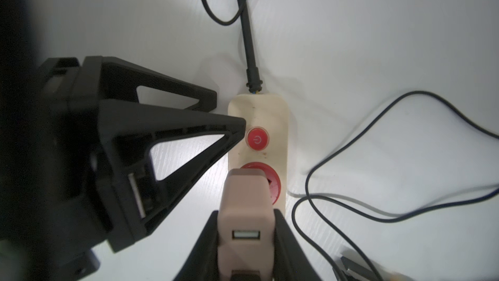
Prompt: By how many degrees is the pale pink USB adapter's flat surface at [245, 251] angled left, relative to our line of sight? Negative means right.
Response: -2

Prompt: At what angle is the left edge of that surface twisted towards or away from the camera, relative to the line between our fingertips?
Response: 1 degree towards

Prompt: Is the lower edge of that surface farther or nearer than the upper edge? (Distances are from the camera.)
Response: farther

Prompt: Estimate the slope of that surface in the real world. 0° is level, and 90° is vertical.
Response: 11 degrees

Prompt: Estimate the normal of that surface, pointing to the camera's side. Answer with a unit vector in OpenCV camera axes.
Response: [0.05, 0.10, -0.99]

